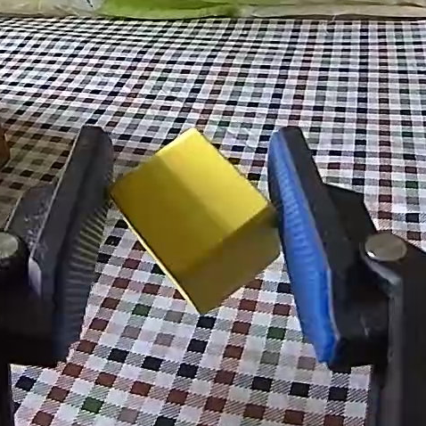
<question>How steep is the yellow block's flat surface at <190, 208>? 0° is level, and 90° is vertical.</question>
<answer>26 degrees</answer>
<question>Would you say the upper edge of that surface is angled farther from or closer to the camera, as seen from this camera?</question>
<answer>farther from the camera</answer>
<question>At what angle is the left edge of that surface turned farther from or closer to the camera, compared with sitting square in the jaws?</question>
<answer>farther from the camera by 11 degrees</answer>
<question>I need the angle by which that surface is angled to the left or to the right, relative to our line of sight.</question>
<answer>to the left by 11 degrees</answer>
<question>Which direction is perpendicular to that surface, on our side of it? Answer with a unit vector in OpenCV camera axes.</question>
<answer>x=-0.14, y=-0.37, z=-0.92</answer>
